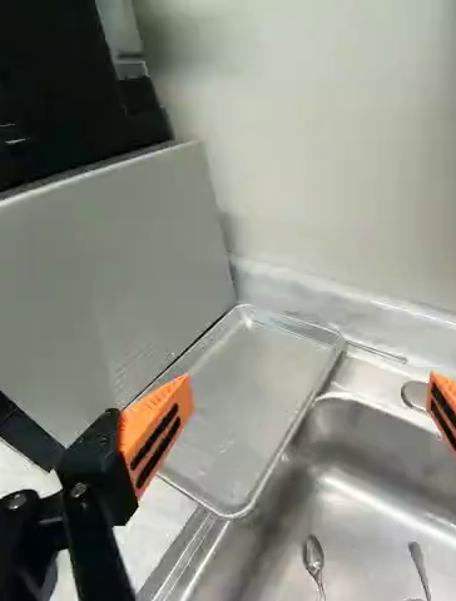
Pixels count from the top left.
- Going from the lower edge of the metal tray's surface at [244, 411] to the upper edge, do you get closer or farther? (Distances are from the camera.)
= Farther.
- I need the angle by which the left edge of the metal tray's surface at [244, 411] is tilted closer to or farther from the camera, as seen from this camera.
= Farther from the camera by 11°.
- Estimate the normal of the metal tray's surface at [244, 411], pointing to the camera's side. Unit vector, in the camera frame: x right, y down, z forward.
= [-0.17, -0.79, -0.59]
